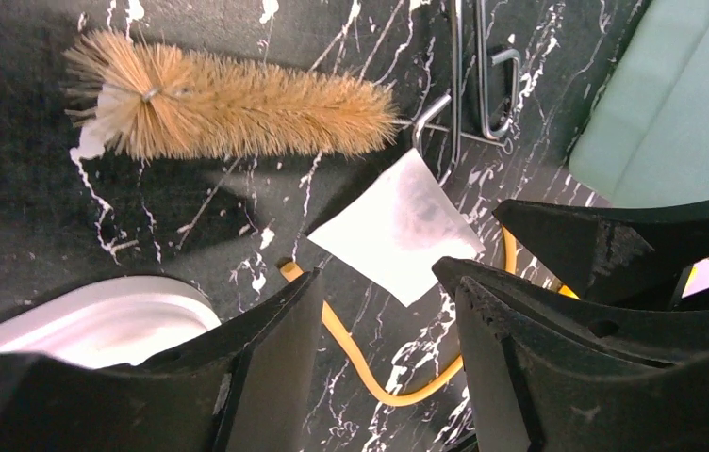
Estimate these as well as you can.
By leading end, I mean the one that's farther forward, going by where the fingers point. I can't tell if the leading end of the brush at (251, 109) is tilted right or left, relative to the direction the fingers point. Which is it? Right.
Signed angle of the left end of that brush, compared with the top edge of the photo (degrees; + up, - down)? 5
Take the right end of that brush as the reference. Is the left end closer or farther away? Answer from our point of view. Closer.
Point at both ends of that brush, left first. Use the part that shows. (66, 92) and (397, 123)
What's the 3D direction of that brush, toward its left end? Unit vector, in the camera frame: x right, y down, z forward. (-0.72, 0.12, -0.68)
